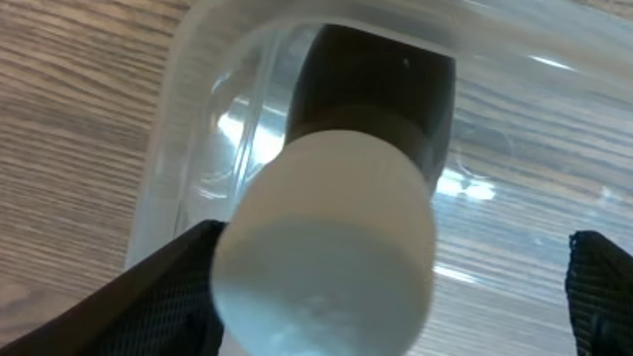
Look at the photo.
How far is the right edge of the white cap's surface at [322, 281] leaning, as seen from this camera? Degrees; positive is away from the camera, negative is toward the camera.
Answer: -11
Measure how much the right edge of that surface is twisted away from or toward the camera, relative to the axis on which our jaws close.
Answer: 2 deg toward the camera
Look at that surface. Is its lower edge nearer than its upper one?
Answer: no
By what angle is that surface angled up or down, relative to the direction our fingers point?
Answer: 14 deg up
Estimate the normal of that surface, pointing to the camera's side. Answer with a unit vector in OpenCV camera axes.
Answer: [-0.18, 0.41, -0.90]
